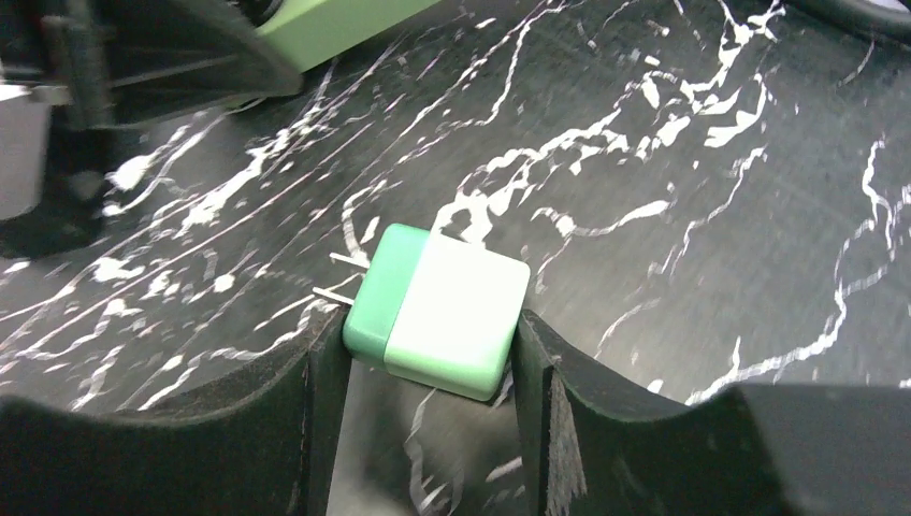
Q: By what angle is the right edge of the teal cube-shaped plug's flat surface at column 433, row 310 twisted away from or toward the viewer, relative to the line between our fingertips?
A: 1 degree away.
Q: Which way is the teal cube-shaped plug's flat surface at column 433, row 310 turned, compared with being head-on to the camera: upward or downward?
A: Up.
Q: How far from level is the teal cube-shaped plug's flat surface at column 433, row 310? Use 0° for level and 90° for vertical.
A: 10 degrees.
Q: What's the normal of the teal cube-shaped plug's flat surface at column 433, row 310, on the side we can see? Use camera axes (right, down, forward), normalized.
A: [0.03, -0.39, -0.92]
